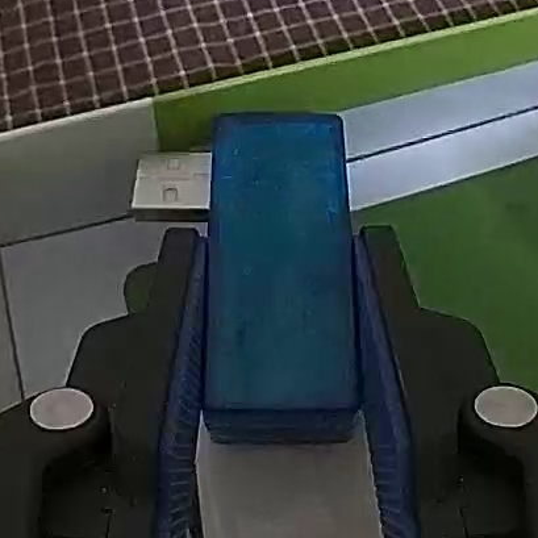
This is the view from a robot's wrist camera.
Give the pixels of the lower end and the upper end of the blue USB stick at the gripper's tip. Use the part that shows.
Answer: column 282, row 442 and column 275, row 114
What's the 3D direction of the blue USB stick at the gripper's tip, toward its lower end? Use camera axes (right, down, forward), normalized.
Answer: [0.01, 0.90, -0.43]
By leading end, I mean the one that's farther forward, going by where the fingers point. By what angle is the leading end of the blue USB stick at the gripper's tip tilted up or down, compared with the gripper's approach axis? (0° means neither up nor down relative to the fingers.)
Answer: 33° up
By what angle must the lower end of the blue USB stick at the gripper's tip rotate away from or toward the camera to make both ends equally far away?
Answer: turn it 26° away from the camera
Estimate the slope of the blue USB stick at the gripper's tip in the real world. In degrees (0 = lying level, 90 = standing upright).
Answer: 3°
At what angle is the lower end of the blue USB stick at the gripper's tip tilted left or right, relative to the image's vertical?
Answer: 1° right
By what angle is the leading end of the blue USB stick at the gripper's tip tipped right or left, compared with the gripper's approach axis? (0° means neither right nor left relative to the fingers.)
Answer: 1° left
